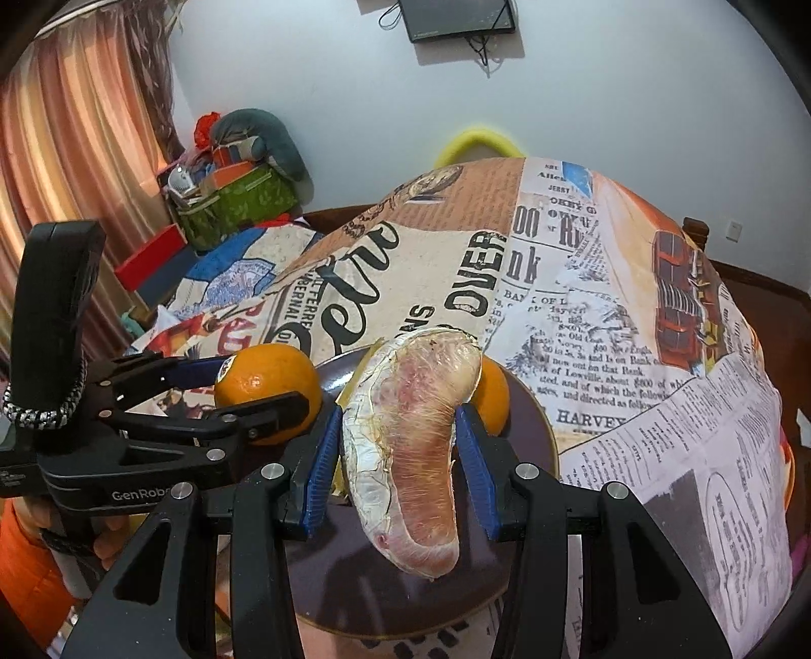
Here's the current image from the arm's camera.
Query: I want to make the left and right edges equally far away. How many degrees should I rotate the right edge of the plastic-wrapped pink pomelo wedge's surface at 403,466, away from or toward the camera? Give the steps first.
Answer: Normal (right, down, forward): [0.23, -0.53, -0.82]
Result: Turn it toward the camera by 13°
